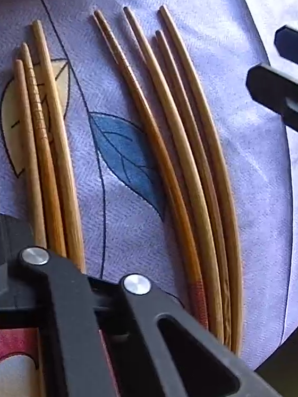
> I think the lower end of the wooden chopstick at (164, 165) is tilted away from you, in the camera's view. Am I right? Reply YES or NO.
YES
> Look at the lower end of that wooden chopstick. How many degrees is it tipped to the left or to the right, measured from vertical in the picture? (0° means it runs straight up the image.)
right by 19 degrees
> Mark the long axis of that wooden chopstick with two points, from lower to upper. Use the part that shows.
(203, 328) and (96, 10)
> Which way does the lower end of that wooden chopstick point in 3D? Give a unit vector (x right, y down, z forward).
[0.33, 0.91, 0.24]
